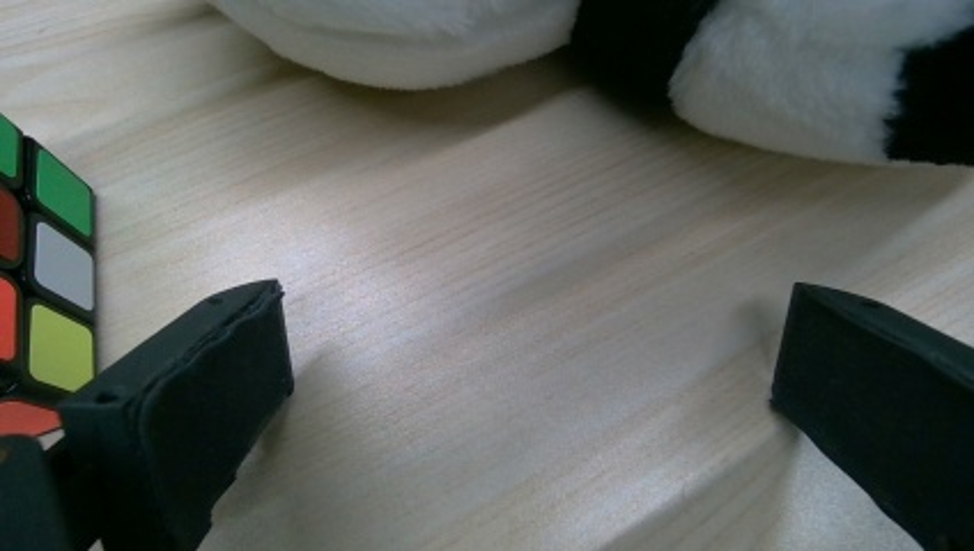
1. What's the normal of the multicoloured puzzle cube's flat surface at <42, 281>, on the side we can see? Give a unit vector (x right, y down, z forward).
[0.94, -0.33, 0.08]
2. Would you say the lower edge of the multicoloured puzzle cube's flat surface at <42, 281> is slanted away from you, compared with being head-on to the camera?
No.
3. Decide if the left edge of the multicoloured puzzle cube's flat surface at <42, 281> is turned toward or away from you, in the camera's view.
Toward.
